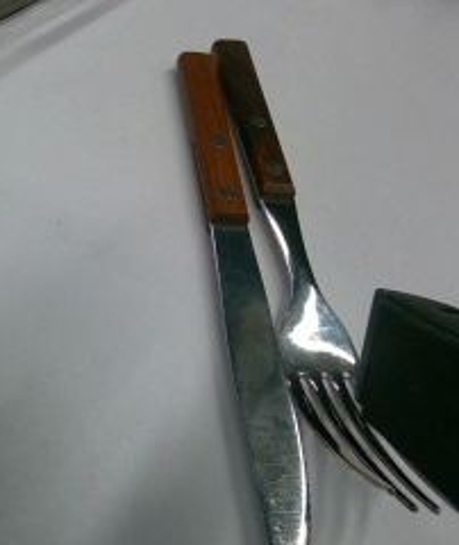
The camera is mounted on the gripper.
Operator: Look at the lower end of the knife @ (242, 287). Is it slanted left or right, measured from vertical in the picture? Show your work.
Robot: Ends: lower (291, 544); upper (194, 50)
Result: right
